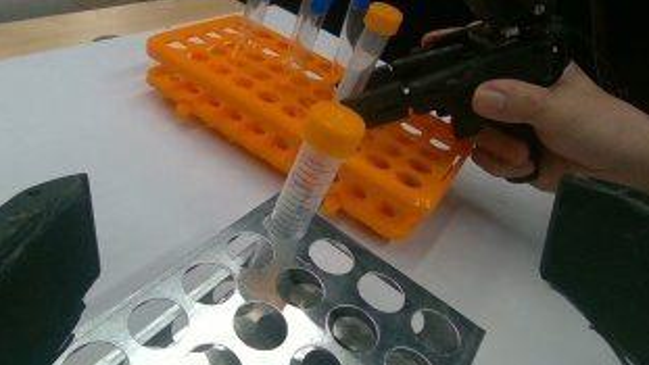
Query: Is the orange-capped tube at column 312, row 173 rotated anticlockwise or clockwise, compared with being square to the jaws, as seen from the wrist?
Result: Clockwise.
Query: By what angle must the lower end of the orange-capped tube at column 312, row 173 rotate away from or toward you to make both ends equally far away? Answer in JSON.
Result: {"turn": "toward", "degrees": 34}
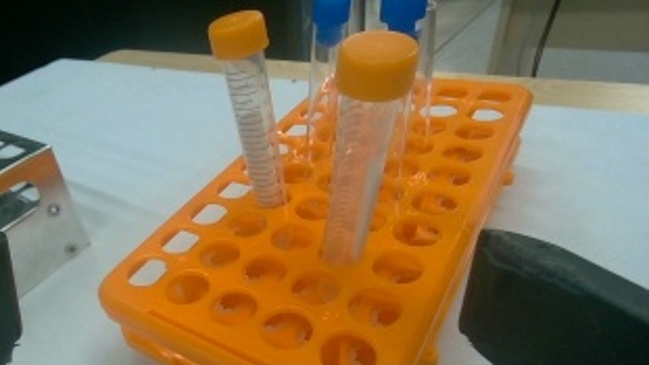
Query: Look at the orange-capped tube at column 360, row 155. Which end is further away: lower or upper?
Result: The lower end.
